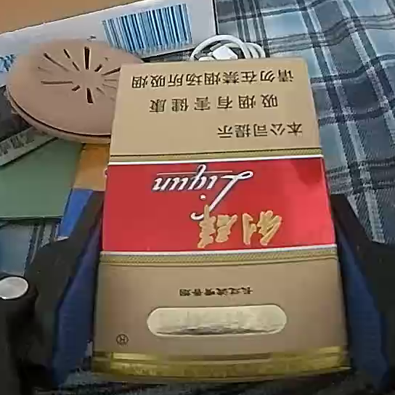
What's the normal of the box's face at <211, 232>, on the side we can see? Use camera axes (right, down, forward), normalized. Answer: (-0.08, -0.40, -0.91)
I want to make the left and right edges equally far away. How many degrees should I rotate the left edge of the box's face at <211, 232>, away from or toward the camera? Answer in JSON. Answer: {"turn": "toward", "degrees": 3}
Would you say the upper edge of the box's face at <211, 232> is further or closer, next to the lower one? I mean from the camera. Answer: Further
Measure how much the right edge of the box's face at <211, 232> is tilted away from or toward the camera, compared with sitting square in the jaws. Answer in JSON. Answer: {"direction": "toward", "degrees": 3}
